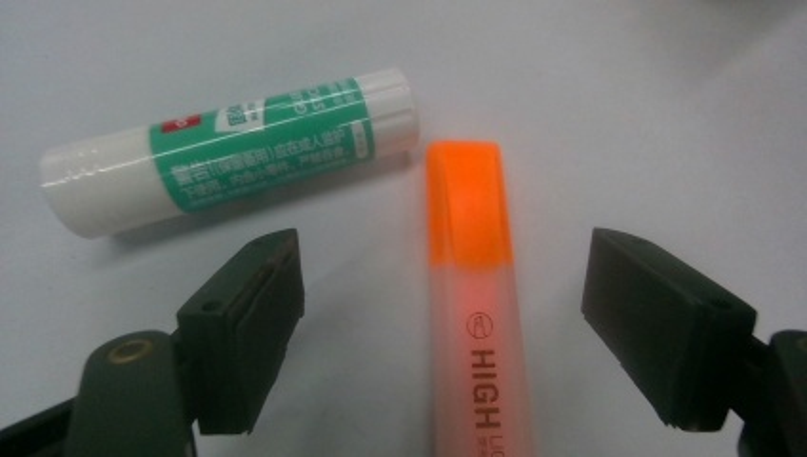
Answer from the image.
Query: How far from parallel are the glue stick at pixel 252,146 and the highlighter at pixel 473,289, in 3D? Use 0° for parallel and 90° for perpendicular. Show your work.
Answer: Ends: left 50,207; right 414,98
Axis, right to left (right, down, forward): (-0.93, 0.32, -0.16)
Other ends: upper 463,138; lower 483,456
Other axis, lower to upper: (-0.02, -0.96, 0.27)
Result: 70 degrees.
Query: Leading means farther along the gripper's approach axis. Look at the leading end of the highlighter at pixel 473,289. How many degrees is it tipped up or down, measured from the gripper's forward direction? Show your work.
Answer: Ends: upper 463,138; lower 483,456
Axis, lower to upper (right, down, forward): (-0.02, -0.96, 0.27)
Fingers: (0.00, -0.30, 0.95)
Result: 57 degrees up.
